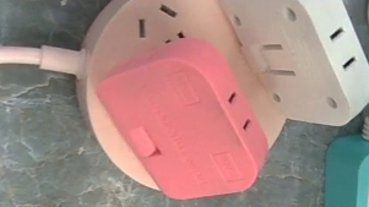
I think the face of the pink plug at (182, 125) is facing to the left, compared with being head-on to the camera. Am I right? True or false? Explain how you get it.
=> Normal (right, down, forward): [-0.36, 0.55, -0.76]
Result: true
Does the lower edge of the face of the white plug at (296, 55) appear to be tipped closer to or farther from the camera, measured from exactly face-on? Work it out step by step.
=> Normal (right, down, forward): [-0.72, 0.57, -0.40]
Result: farther from the camera
